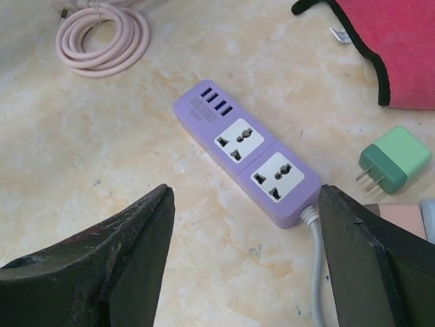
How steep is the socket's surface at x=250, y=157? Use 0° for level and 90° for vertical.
1 deg.
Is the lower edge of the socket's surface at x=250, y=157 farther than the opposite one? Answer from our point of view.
No.
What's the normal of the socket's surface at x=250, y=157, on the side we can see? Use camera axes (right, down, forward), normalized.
[-0.24, -0.40, -0.88]
